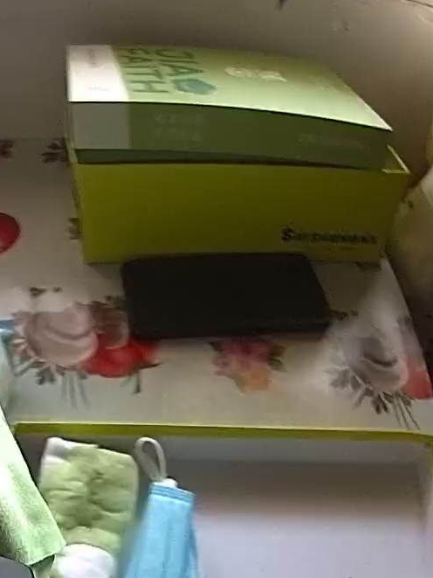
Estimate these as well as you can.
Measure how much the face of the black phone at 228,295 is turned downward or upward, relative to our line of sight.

Up by 43 deg.

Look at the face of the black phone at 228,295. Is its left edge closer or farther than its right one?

Closer.

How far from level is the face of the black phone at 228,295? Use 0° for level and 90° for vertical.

0 deg.

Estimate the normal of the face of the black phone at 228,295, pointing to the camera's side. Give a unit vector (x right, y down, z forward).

x=0.12, y=-0.68, z=-0.72

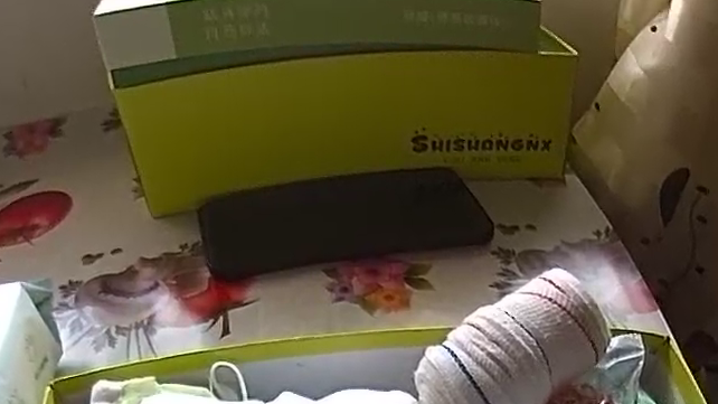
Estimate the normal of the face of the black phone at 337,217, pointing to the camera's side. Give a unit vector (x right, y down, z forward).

x=-0.03, y=-0.83, z=-0.56

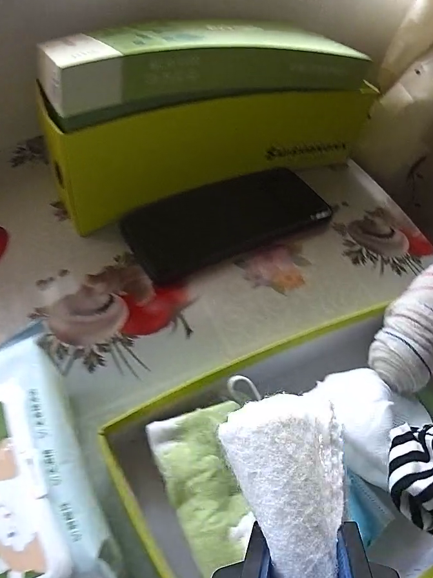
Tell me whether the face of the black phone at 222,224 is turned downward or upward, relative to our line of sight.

Up.

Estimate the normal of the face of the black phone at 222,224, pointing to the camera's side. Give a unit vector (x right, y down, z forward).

x=0.06, y=-0.59, z=-0.81

